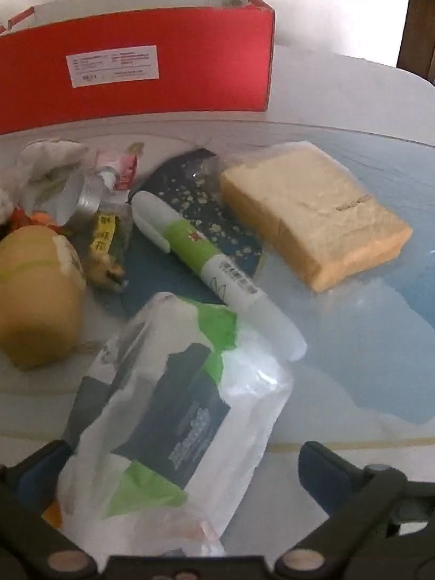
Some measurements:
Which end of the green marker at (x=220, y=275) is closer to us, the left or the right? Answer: right
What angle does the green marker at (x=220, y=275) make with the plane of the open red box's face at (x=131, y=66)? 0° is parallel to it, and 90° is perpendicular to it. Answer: 52°
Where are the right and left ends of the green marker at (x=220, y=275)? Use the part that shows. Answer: (x=303, y=355) and (x=134, y=198)
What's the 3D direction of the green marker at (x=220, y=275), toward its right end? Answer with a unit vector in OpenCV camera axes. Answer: x=0.64, y=0.62, z=-0.46
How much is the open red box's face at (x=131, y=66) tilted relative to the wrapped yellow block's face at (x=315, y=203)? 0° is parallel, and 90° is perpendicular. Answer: 87°
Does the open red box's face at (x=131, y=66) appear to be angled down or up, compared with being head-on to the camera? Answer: down
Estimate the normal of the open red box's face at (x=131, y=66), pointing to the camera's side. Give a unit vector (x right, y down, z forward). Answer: x=0.03, y=0.81, z=-0.58
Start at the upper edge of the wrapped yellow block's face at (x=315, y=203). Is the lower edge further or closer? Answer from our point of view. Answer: closer
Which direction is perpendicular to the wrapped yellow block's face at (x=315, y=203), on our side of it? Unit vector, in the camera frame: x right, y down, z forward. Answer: x=-0.02, y=-0.62, z=-0.78
